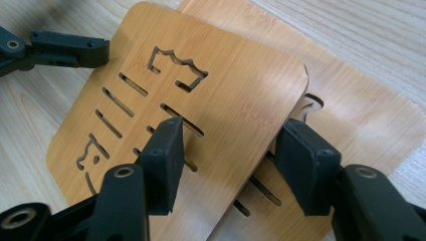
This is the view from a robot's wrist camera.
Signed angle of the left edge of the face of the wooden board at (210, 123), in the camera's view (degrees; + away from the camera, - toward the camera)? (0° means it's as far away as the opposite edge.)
24
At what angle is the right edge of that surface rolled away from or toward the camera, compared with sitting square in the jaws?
Toward the camera by 24 deg.
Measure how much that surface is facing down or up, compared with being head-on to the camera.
Up by 7 deg.
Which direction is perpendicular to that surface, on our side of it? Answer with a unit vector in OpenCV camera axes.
x=-0.39, y=-0.12, z=-0.91
